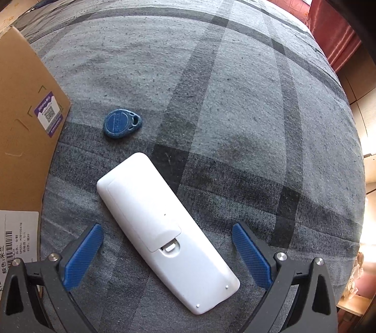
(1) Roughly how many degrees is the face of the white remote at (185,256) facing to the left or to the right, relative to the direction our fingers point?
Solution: 0 degrees
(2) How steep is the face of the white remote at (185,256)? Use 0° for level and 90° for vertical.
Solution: 1 degree
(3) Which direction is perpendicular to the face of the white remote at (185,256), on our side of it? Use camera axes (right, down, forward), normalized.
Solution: (0.12, -0.22, -0.97)
